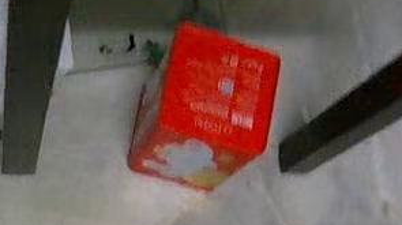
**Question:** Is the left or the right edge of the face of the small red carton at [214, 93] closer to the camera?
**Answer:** Left

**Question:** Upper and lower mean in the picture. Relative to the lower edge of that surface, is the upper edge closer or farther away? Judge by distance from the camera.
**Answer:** Farther away

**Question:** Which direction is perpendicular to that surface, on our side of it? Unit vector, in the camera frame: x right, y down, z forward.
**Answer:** (0.33, -0.31, -0.89)

